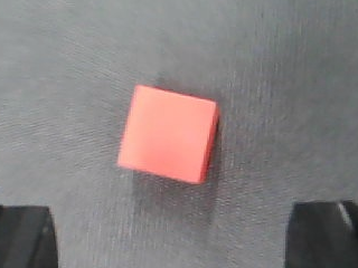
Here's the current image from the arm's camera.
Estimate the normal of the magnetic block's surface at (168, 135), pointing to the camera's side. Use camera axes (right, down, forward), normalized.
[-0.14, -0.10, -0.99]
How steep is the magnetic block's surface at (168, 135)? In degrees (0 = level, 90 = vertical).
2°.
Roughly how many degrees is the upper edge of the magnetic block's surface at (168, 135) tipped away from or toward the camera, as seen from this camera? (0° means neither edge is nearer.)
Away from the camera by 6°.
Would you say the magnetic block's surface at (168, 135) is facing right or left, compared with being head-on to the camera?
Left.
